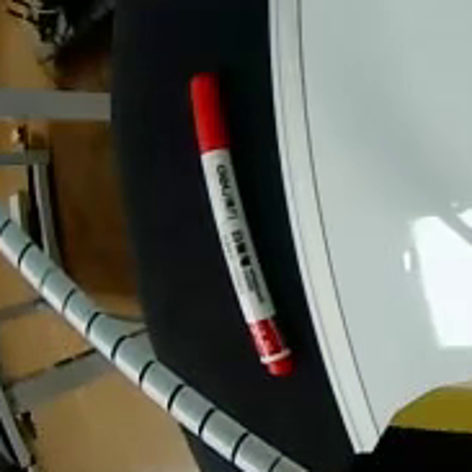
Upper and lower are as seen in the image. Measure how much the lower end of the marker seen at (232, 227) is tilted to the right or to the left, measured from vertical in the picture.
Right by 15 degrees

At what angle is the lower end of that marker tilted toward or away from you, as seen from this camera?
Toward by 5 degrees

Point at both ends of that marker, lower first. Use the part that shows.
(282, 375) and (203, 73)

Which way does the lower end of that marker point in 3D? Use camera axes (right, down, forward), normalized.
[0.27, 0.96, -0.06]

